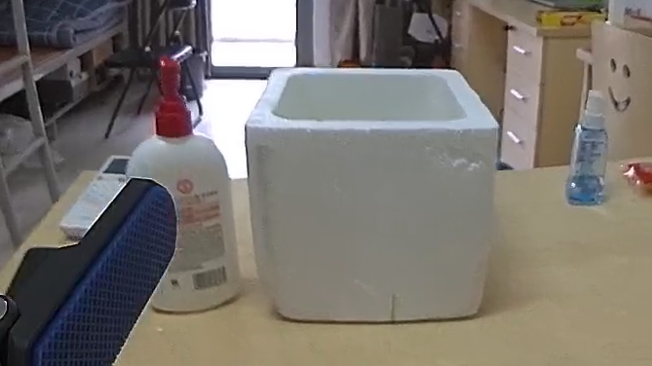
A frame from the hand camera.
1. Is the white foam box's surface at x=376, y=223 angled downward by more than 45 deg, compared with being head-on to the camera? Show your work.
Normal (right, down, forward): x=-0.04, y=0.41, z=-0.91
Result: No.
